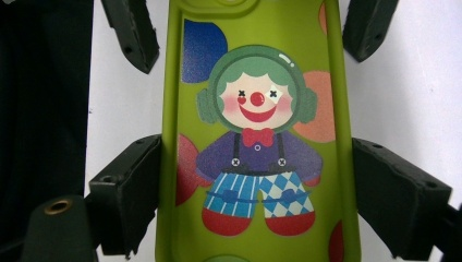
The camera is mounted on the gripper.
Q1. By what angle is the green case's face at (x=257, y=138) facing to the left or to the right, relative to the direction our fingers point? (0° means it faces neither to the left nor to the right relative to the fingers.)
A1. 2° to the left

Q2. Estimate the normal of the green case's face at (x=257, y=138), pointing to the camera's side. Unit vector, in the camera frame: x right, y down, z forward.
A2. x=-0.02, y=-0.16, z=-0.99

